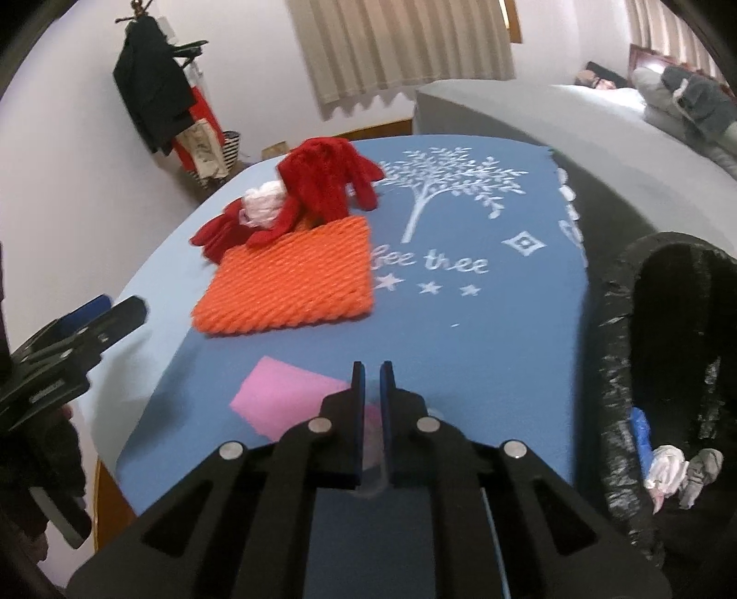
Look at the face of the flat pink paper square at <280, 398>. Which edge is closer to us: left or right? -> right
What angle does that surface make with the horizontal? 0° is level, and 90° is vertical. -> 0 degrees
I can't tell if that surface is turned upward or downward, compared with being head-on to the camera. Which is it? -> up
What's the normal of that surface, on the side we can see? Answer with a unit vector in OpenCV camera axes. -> [-0.24, -0.66, -0.72]
